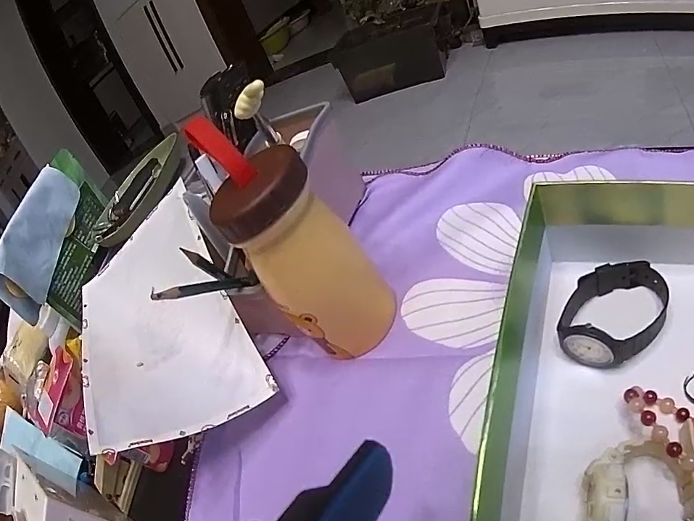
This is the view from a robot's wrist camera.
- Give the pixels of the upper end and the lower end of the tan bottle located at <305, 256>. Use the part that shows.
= <240, 165> and <378, 343>
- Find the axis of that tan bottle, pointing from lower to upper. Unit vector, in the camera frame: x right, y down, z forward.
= x=-0.49, y=-0.65, z=-0.58
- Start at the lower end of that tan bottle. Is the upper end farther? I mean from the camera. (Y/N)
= N
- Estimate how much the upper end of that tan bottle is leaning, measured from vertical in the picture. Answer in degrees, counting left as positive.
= 38
